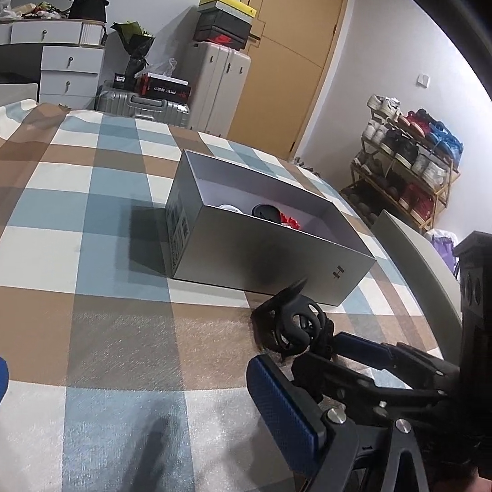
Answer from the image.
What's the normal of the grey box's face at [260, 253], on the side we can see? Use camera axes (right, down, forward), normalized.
[0.26, 0.63, -0.73]

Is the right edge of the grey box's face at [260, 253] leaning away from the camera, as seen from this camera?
Yes

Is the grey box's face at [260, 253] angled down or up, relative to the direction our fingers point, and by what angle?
31° down

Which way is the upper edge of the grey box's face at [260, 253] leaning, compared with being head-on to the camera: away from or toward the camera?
Toward

